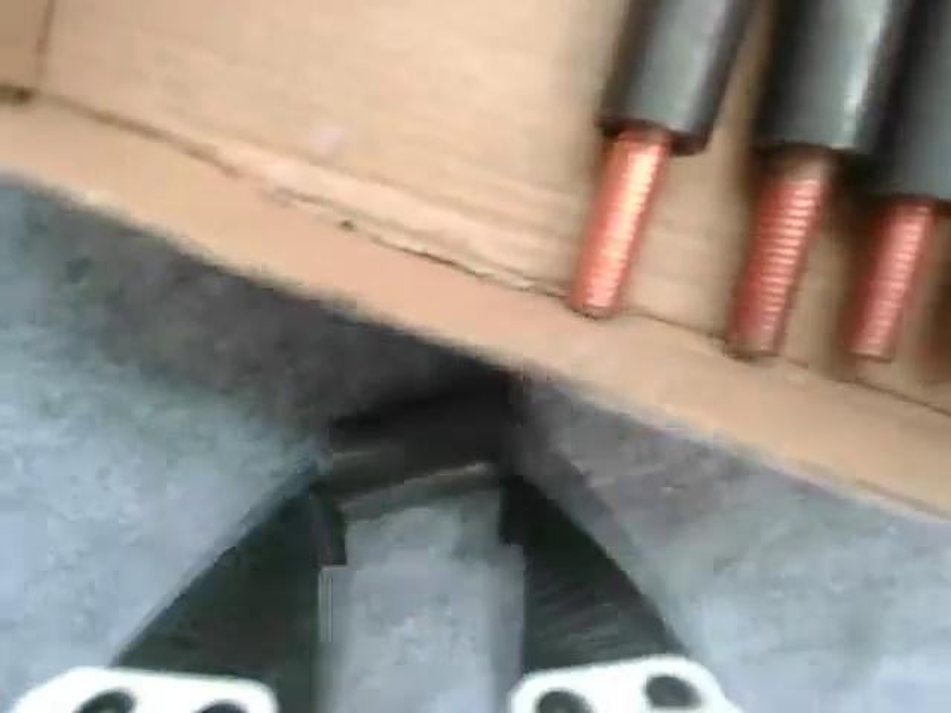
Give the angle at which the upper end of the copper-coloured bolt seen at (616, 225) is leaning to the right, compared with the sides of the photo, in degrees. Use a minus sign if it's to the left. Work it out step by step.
Ends: upper (646, 126); lower (589, 316)
Result: 17
